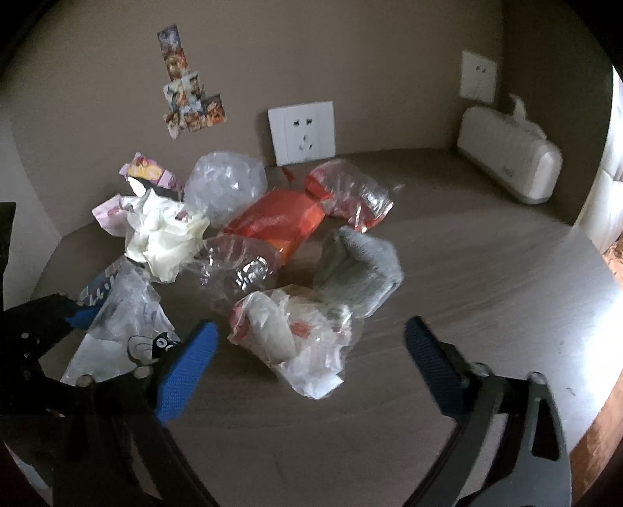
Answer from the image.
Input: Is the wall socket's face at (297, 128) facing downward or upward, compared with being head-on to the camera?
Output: downward
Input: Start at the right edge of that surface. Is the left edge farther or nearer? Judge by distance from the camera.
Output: nearer
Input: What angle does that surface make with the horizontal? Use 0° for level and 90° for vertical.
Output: 89°
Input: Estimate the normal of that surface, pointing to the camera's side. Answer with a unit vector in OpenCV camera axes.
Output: [0.19, 0.70, -0.69]
